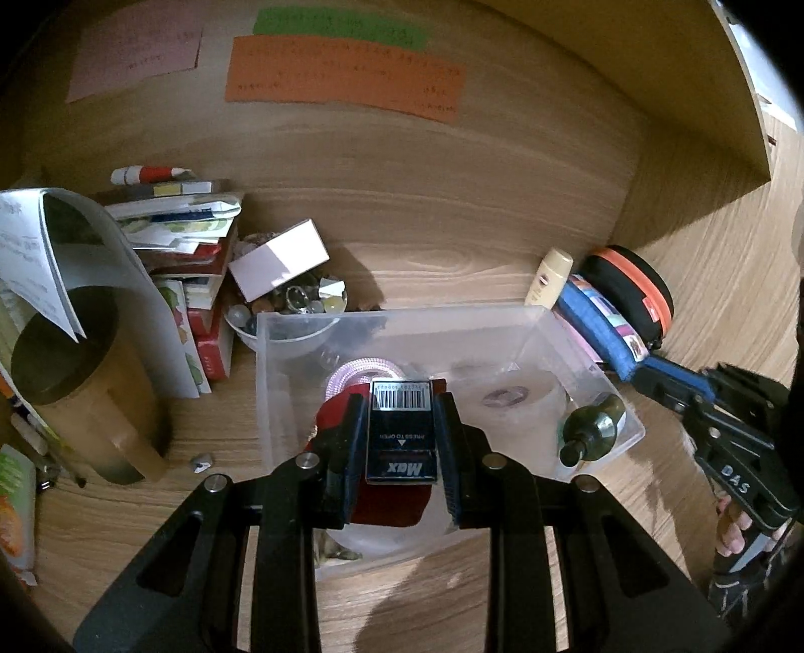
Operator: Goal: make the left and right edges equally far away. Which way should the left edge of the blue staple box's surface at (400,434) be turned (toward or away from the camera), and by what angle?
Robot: 0 degrees
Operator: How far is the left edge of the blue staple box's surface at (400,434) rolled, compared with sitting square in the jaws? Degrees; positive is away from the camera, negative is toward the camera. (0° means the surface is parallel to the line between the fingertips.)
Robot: 0
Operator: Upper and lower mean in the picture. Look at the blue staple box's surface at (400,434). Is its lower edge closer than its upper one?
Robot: yes
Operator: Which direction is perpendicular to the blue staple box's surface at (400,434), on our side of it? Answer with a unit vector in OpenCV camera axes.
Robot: (0.01, -0.61, -0.80)
